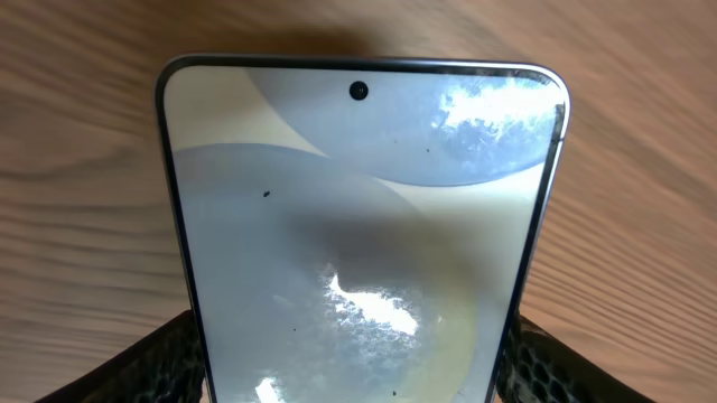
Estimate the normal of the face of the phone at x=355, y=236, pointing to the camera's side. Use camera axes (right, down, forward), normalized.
[0.02, 0.36, -0.93]
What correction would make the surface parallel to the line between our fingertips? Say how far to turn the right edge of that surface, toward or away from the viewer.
Turn it toward the viewer by 1 deg.
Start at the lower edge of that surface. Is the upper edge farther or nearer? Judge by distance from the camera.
Nearer.
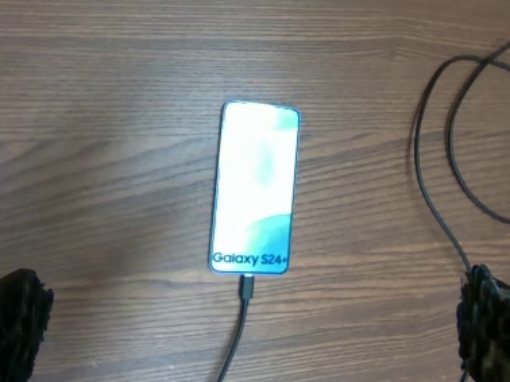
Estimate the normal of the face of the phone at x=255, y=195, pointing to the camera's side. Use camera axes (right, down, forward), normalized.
[0.23, 0.04, -0.97]
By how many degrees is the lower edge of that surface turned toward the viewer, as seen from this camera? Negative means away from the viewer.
-3
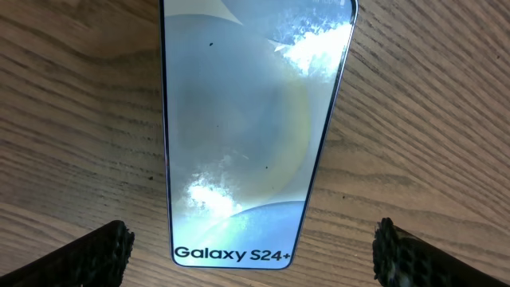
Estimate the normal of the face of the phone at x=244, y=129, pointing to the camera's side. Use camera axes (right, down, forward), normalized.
[0.04, 0.46, -0.89]
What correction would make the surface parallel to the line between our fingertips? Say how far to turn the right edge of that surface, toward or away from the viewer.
Turn it toward the viewer by 3 deg.
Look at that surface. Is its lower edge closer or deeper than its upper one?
Deeper.
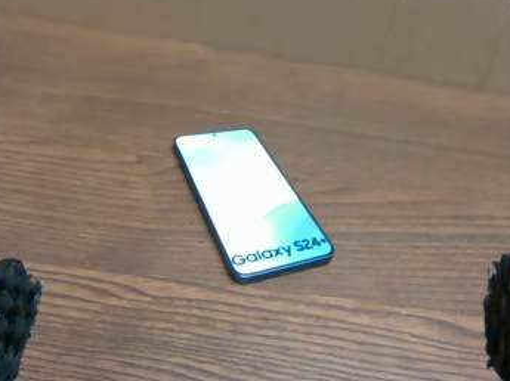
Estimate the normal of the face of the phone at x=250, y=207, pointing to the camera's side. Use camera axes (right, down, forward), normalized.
[0.13, -0.75, -0.64]
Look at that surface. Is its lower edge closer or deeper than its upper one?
Closer.
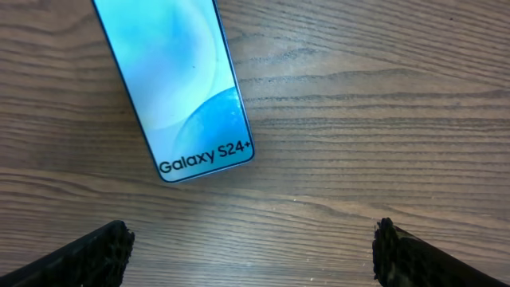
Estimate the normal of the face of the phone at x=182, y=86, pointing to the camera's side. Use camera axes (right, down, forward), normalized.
[0.12, 0.26, -0.96]
